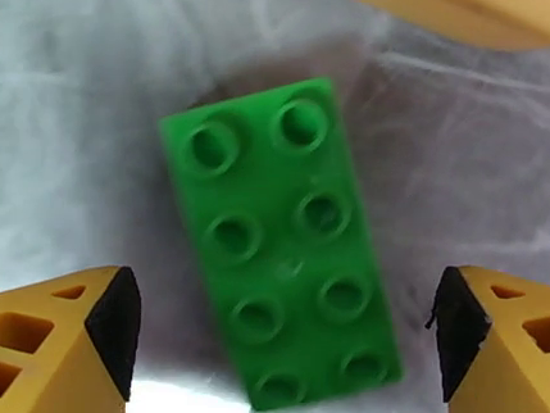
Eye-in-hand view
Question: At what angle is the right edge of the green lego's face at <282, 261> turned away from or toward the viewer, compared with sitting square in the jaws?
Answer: Away by 2 degrees.

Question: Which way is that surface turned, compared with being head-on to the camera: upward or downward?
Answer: Down.

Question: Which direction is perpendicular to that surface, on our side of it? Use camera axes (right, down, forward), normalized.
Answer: x=0.01, y=0.15, z=-0.99

